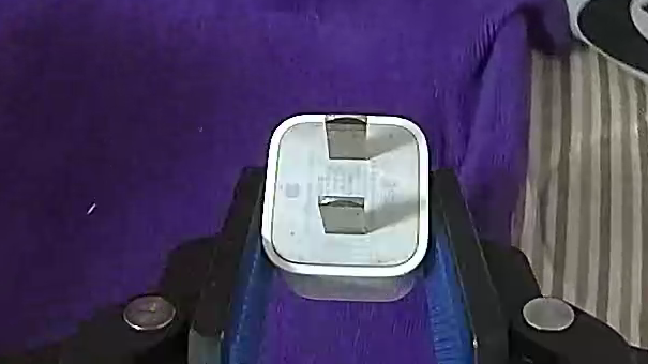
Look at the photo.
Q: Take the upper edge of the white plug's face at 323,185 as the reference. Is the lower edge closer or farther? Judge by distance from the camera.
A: Closer.
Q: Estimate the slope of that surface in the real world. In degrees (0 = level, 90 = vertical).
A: 3 degrees.
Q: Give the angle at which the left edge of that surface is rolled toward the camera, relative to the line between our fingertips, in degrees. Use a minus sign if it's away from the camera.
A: 2
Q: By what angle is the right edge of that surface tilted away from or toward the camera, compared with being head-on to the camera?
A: 1 degree away.
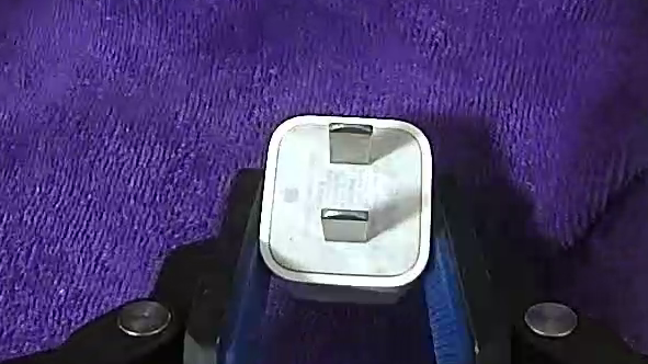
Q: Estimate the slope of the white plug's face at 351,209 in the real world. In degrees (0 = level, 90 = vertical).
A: 1 degree.
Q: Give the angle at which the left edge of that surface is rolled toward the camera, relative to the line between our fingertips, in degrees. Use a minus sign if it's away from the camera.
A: -1
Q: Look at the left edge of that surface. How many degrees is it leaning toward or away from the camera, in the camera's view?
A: 0 degrees.
